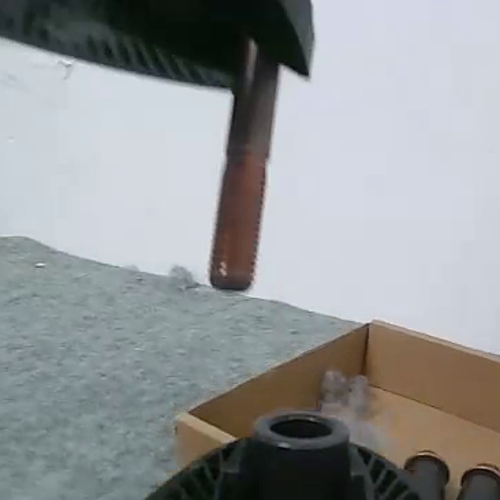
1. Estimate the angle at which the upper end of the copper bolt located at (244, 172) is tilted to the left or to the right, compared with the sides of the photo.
7° right.
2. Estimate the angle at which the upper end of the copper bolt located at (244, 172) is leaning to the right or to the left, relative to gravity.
7° right.
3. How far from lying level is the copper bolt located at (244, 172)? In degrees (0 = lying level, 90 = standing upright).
74°.
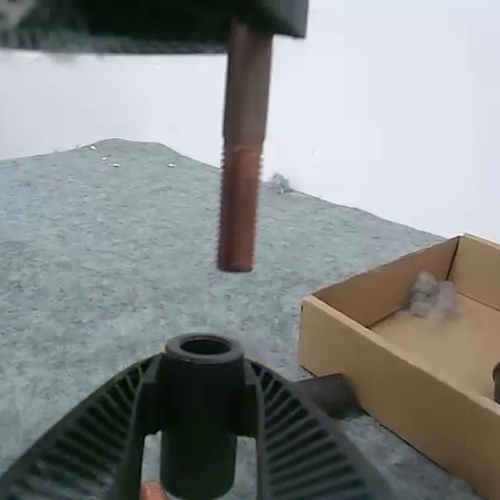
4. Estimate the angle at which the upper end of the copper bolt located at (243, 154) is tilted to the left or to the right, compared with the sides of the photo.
5° right.
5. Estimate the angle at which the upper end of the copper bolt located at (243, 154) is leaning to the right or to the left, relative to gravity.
2° right.
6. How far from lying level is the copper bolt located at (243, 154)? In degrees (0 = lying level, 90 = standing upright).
77°.
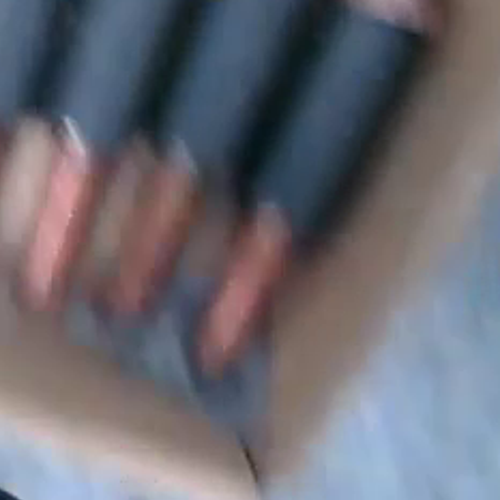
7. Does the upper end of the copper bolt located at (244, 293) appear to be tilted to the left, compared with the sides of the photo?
No.
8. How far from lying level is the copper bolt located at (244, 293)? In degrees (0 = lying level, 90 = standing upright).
10°.
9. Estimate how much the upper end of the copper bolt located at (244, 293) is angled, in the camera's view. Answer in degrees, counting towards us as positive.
15
